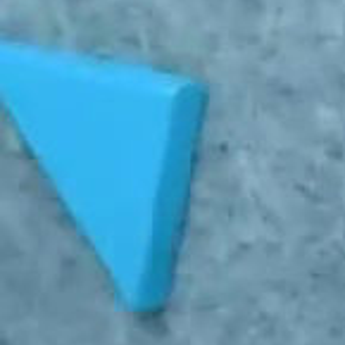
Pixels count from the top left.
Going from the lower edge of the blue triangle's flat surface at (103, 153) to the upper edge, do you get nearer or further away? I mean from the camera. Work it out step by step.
Normal (right, down, forward): (-0.58, 0.20, -0.79)
Result: Nearer

